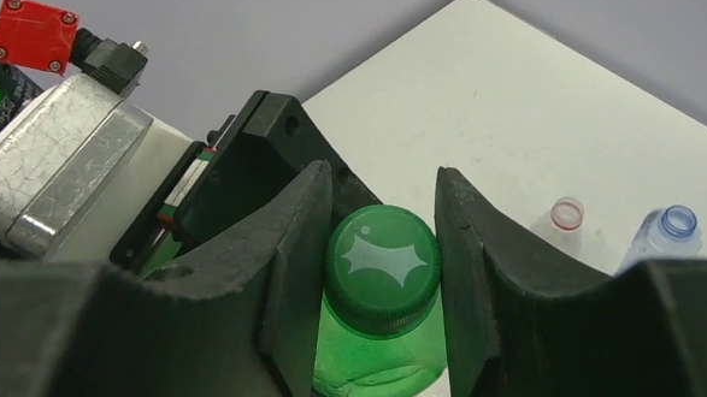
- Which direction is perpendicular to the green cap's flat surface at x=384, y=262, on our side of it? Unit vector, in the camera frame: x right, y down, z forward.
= (-0.01, -0.43, -0.90)
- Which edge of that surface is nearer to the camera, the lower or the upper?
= lower
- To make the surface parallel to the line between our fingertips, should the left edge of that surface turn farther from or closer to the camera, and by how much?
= turn it 3 deg farther from the camera
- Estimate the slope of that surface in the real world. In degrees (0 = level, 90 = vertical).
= 10 deg
